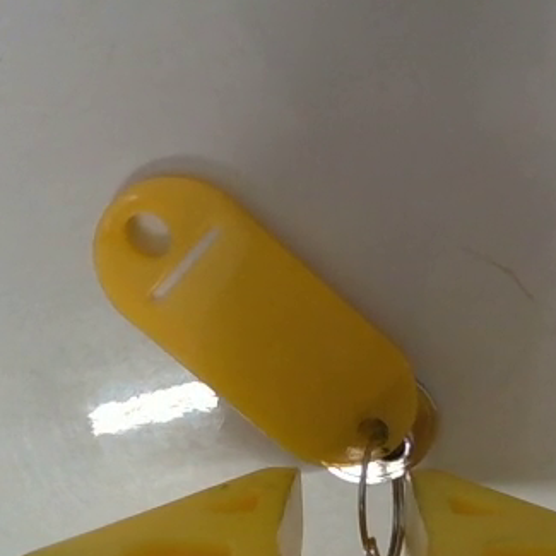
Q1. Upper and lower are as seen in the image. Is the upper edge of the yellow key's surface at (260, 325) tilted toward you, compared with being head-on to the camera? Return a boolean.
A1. true

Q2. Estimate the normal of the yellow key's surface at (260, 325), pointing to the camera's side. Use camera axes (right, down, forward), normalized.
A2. x=-0.17, y=0.33, z=-0.93

